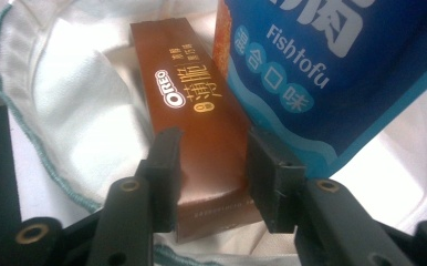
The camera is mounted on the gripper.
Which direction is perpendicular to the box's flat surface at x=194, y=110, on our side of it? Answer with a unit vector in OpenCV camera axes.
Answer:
x=0.06, y=-0.64, z=-0.77
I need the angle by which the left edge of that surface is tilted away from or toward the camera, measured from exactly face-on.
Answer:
0°
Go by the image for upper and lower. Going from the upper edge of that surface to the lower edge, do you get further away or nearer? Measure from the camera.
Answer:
nearer
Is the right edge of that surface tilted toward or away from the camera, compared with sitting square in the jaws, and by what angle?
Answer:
toward by 1°
